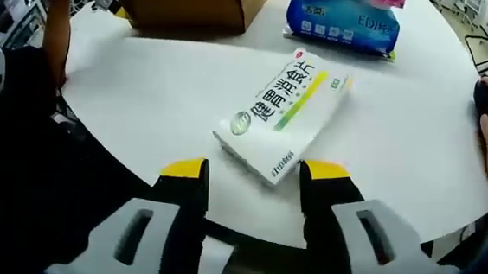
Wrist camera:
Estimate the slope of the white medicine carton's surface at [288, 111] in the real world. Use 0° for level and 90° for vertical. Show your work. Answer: Normal (right, down, forward): (-0.15, -0.37, -0.92)
Up: (-0.16, -0.37, -0.92)
Result: 1°.
